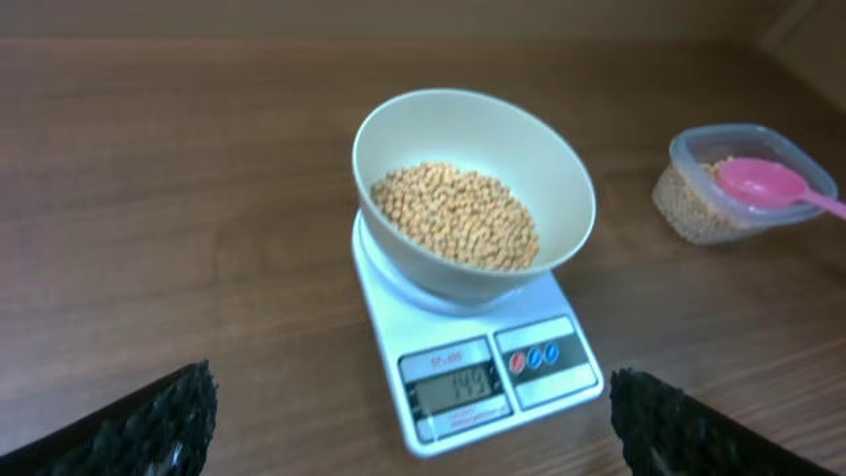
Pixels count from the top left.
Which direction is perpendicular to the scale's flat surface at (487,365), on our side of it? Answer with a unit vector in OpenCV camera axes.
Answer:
(0.23, -0.48, -0.84)
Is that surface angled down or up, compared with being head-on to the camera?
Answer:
Up
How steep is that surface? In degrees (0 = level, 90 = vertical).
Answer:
8 degrees
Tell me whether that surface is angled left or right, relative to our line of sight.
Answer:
Right
